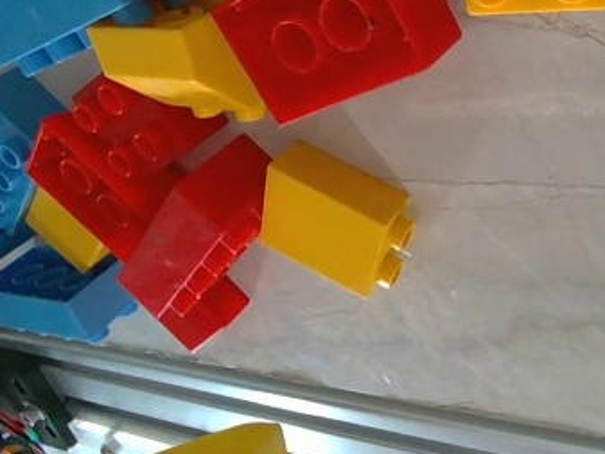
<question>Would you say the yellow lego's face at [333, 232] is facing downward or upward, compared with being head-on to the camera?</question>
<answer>Downward</answer>
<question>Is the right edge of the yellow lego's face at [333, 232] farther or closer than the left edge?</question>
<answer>Closer</answer>
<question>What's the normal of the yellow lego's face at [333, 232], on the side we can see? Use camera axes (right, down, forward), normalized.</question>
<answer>[-0.53, 0.55, -0.64]</answer>
